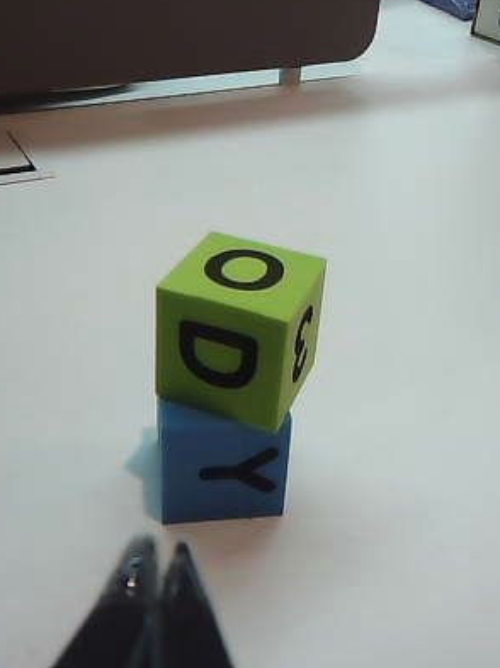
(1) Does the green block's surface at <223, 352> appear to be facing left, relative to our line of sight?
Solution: Yes.
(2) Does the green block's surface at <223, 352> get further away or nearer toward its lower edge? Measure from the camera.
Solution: Further away.
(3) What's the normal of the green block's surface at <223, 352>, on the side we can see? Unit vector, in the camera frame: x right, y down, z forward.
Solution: (-0.35, 0.51, -0.78)
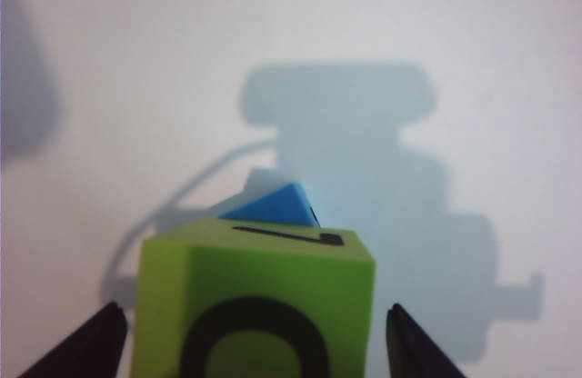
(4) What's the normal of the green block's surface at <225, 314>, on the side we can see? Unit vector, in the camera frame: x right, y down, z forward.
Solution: (-0.09, 0.07, -0.99)
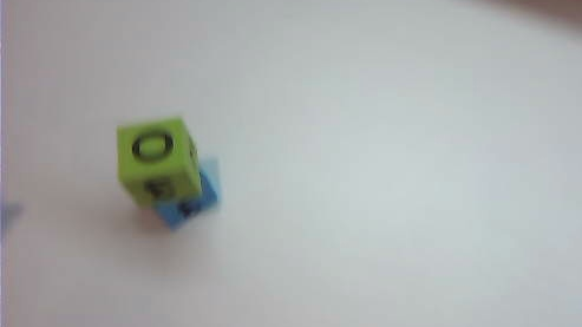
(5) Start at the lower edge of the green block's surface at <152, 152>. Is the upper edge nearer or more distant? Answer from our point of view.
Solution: More distant.
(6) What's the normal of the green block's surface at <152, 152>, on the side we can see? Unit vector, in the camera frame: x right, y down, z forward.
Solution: (-0.11, -0.46, -0.88)
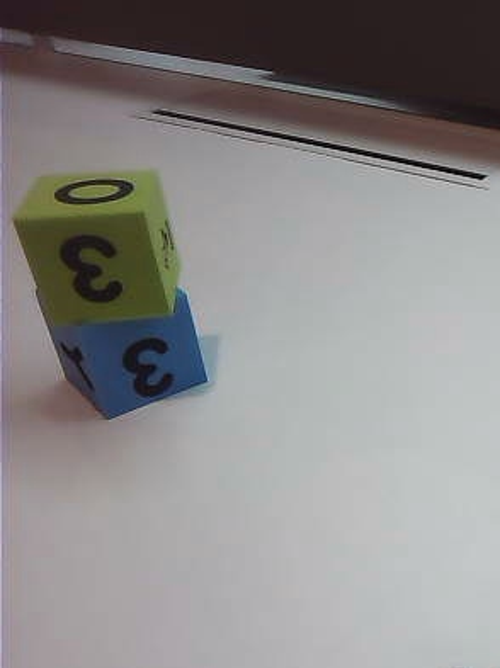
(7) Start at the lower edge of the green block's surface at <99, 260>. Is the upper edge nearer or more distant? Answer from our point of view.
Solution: Nearer.
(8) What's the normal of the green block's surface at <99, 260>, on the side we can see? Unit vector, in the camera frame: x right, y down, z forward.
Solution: (0.08, 0.51, -0.86)
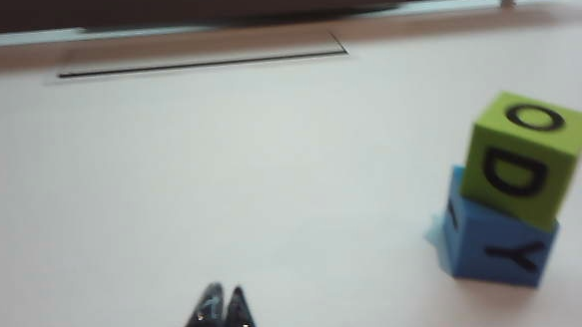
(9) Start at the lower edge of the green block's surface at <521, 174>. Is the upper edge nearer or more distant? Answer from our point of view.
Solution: Nearer.
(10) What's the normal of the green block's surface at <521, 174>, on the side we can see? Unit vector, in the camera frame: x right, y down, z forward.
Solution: (-0.62, 0.45, -0.64)
